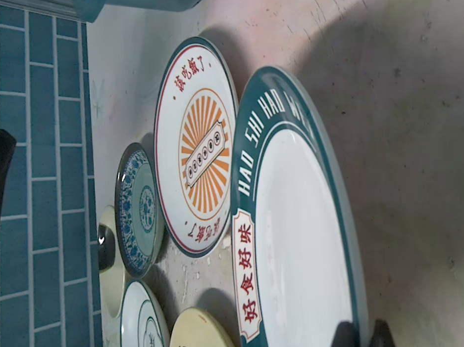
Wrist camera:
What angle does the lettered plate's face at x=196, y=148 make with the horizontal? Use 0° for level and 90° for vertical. 1°
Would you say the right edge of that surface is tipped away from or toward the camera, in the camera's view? Toward
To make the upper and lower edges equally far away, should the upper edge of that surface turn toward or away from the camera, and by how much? Turn it away from the camera by 2°
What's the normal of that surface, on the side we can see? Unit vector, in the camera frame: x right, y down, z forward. [-0.87, 0.06, -0.49]
